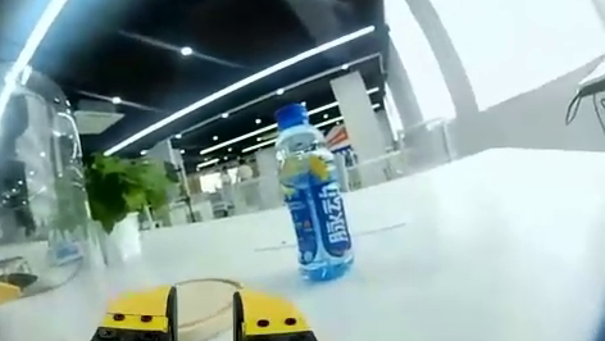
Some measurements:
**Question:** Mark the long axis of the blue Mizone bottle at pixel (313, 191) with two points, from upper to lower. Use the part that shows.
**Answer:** (290, 105) and (328, 279)

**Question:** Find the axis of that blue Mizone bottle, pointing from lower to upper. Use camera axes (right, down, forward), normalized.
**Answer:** (-0.24, -0.97, 0.02)

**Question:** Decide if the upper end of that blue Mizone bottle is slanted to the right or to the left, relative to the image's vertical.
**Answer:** Left

